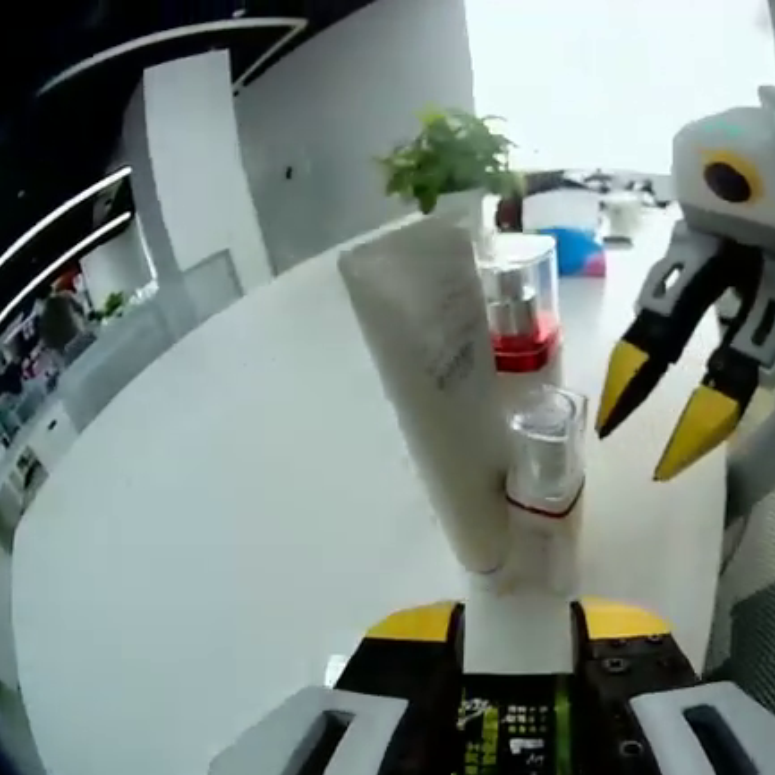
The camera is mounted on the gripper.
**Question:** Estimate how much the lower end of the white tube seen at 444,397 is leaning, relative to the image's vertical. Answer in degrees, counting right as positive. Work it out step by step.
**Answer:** Ends: lower 490,570; upper 405,223
Result: 14

